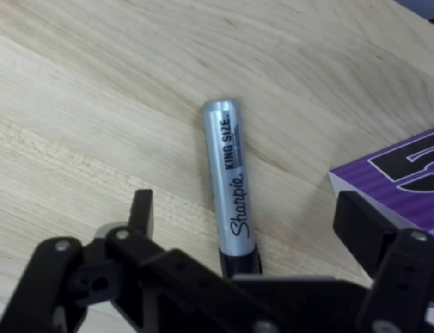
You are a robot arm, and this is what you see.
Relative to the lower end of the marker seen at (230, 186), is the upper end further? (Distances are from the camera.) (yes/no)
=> no
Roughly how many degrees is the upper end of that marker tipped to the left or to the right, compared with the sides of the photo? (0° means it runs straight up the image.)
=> 8° left
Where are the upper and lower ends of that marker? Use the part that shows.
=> (218, 99) and (242, 276)
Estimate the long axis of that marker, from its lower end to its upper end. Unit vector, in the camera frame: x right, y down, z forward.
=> x=-0.13, y=-0.96, z=-0.24
